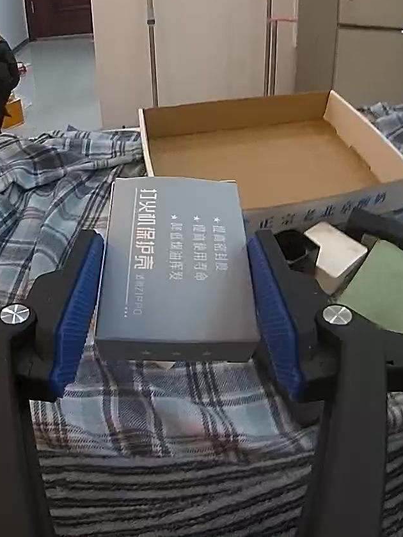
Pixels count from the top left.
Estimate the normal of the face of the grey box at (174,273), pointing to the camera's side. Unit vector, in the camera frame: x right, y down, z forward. [0.08, -0.55, -0.83]
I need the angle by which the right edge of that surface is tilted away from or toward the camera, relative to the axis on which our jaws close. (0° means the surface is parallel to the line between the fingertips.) Away by 1 degree
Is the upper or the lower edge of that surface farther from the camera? Upper
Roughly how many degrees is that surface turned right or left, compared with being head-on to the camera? Right by 2 degrees
